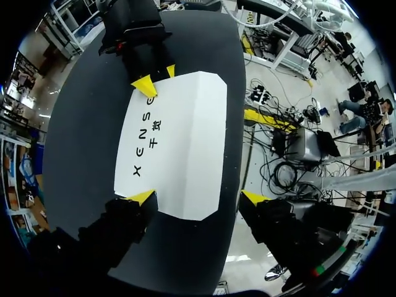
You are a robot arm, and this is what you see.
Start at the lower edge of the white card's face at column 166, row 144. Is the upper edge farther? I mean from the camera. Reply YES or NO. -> YES
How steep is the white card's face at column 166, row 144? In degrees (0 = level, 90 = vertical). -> 24 degrees.
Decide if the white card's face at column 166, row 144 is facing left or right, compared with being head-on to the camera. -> Left.
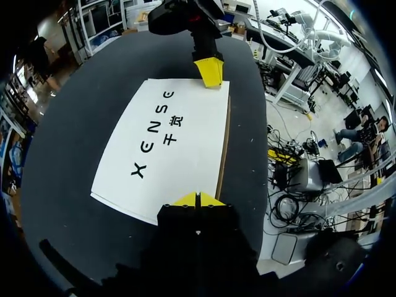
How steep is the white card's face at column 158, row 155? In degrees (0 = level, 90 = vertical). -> 7 degrees.
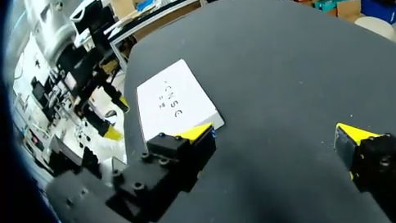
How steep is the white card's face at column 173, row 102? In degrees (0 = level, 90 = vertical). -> 2 degrees.
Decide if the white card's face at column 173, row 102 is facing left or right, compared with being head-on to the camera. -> Left.
